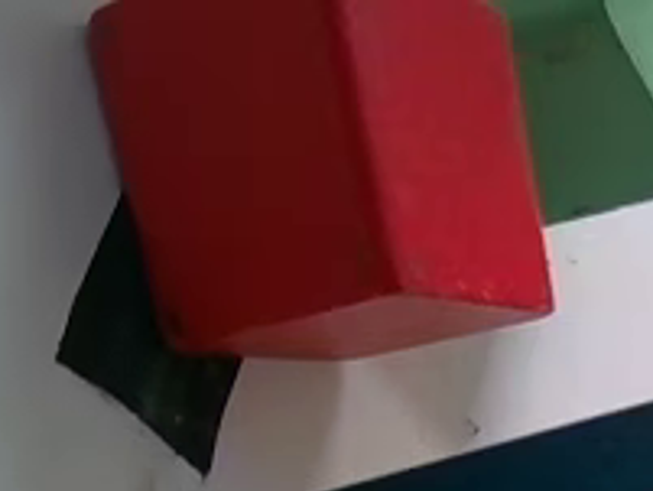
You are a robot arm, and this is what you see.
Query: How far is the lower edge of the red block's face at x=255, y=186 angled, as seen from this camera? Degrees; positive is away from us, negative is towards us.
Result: -3
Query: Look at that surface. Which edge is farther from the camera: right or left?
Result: left
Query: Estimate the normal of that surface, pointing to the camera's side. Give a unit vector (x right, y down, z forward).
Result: x=-0.67, y=-0.01, z=-0.74
